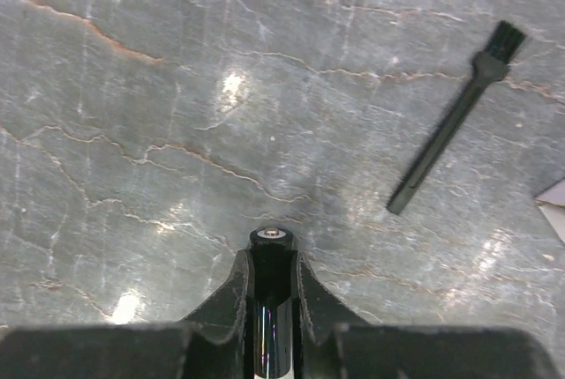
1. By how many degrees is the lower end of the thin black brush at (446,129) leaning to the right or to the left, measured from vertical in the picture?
left by 34°
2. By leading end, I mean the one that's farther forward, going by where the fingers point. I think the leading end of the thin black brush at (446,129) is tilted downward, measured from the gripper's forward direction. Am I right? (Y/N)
N
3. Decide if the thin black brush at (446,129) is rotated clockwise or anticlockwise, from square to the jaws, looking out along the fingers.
clockwise
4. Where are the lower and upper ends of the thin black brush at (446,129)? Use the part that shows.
(391,212) and (516,25)
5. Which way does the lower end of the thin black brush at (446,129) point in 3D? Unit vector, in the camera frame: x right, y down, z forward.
x=-0.48, y=0.85, z=0.21
